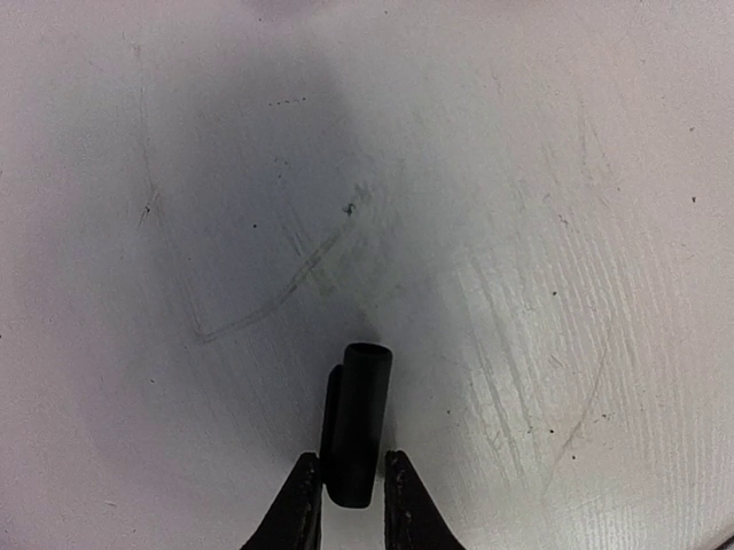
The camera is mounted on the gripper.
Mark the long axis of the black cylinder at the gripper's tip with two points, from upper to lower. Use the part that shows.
[364, 343] and [343, 507]
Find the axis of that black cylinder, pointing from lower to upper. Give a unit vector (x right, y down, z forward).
x=0.12, y=-0.99, z=-0.03
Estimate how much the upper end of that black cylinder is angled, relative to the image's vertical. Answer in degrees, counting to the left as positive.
-8
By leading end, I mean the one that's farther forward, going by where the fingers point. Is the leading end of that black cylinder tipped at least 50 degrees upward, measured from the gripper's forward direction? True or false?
True
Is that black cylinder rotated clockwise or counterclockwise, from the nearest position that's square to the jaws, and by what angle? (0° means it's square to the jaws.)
8 degrees clockwise
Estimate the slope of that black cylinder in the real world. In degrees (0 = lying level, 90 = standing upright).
3 degrees
